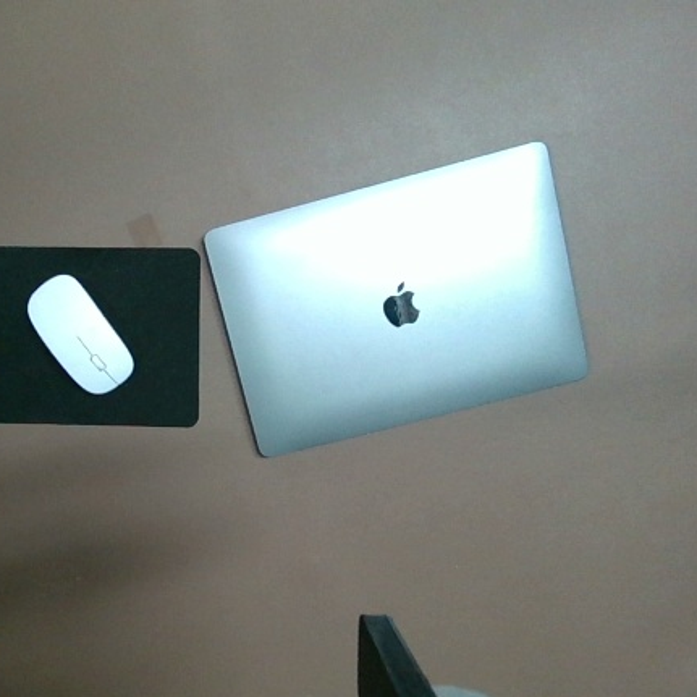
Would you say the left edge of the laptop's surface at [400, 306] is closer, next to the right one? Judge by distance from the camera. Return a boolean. true
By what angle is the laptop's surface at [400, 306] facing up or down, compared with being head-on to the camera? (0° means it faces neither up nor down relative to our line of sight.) 0°
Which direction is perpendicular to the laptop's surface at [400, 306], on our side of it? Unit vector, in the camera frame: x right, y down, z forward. x=0.17, y=0.06, z=-0.98
